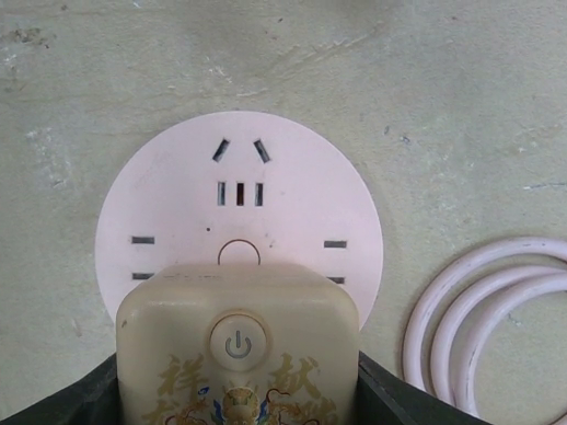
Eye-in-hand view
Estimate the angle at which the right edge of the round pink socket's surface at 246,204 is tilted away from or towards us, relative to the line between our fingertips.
0°.
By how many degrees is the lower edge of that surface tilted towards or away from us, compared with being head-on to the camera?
3° away from us.
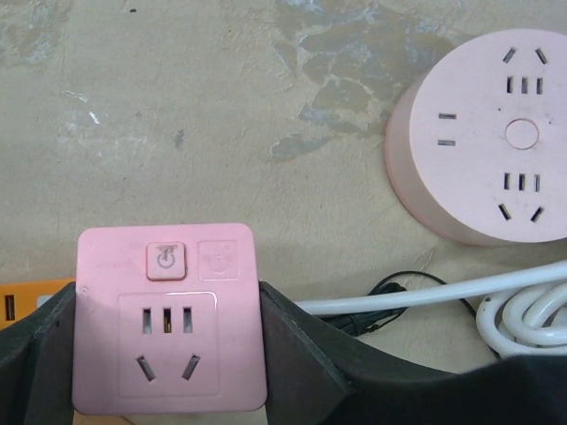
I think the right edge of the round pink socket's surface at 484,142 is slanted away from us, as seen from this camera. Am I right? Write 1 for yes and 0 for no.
1
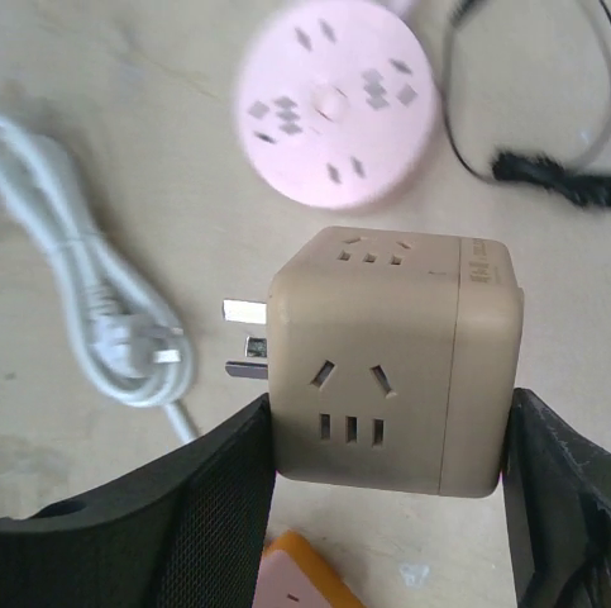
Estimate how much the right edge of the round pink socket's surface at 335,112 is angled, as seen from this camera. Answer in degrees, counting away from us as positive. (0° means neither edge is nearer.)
-20
